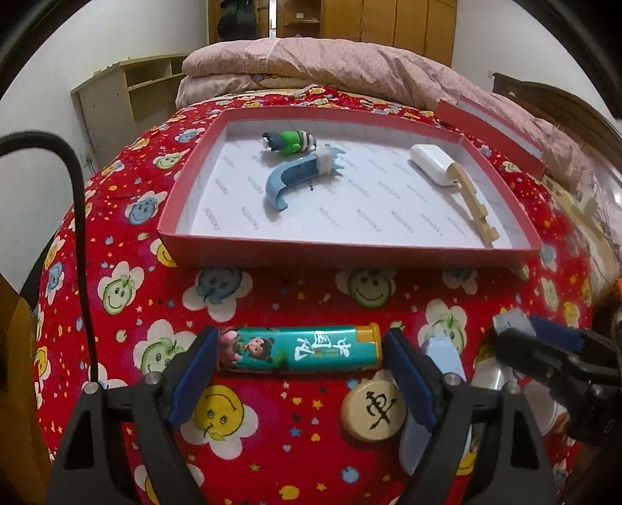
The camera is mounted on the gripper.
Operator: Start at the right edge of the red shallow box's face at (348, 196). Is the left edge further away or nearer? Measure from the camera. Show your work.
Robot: Normal (right, down, forward): x=0.08, y=-0.58, z=-0.81
Result: Nearer.
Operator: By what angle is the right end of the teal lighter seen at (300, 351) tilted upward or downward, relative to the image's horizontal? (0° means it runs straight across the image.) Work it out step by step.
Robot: Ends: right (381, 349); left (219, 346)
Result: Downward by 1 deg.
